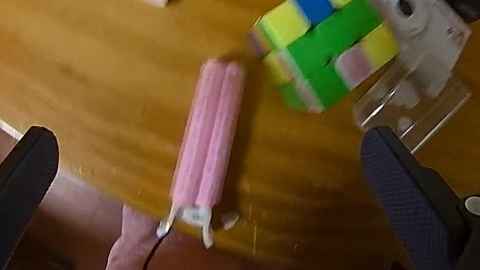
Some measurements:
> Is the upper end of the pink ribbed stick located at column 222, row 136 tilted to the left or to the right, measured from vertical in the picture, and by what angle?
To the right by 13°.
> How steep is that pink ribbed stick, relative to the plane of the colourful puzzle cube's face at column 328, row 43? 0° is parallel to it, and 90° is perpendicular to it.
1°.
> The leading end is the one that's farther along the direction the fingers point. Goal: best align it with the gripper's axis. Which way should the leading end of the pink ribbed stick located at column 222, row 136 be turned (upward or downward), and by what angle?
Turn it downward by 62°.
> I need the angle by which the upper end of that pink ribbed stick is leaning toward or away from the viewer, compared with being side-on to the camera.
Toward the viewer by 4°.
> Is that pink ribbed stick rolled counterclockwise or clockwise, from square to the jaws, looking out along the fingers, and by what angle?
Clockwise by 14°.
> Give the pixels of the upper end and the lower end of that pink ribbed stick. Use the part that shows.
column 238, row 63 and column 205, row 208
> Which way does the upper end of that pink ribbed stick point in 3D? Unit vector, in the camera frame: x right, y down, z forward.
[0.21, -0.98, -0.05]
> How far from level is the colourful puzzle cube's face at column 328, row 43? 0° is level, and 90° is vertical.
2°.
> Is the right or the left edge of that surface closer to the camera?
The left edge.
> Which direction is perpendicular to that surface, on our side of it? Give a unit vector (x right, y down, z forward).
[0.09, 0.09, -0.99]
